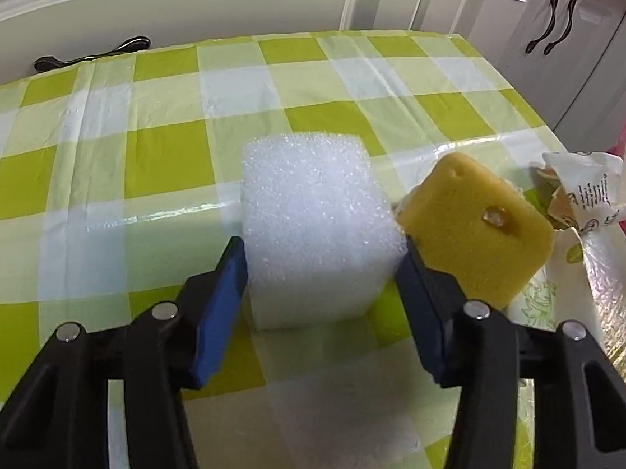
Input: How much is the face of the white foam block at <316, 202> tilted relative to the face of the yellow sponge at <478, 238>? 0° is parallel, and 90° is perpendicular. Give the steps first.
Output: Normal (right, down, forward): (0.07, -0.50, -0.86)
Other normal: (-0.29, 0.36, -0.89)
Result: 55°
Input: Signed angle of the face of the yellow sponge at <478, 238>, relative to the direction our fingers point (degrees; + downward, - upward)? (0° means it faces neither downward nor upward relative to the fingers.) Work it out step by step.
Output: Normal (right, down, forward): (-0.29, 0.36, -0.89)
Fingers: (0.01, -0.46, 0.89)
Result: -6
